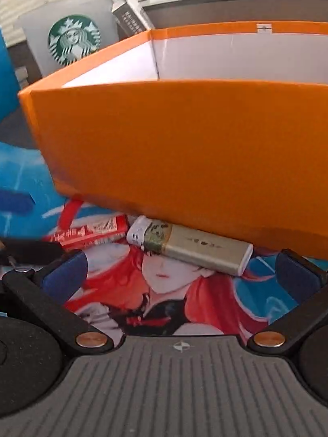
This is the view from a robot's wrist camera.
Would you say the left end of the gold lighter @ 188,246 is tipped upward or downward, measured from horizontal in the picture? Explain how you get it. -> Ends: left 128,227; right 249,262
Result: Upward
